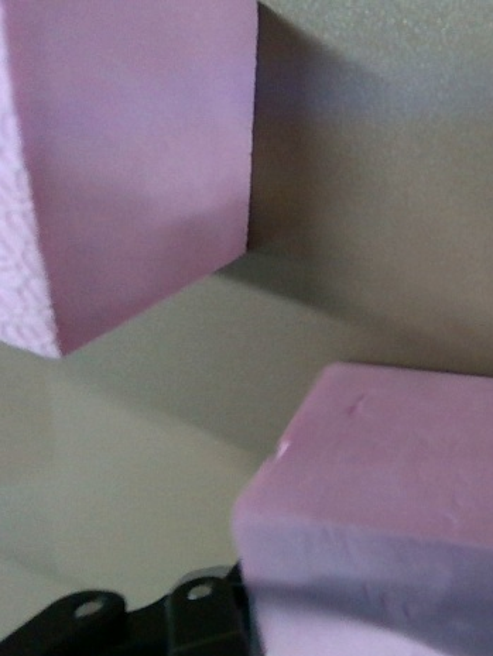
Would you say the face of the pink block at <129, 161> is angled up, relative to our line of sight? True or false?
false

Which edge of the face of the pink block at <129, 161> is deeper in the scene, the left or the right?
the right edge

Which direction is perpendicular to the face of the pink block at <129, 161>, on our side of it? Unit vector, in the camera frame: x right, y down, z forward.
(0.86, 0.28, -0.42)

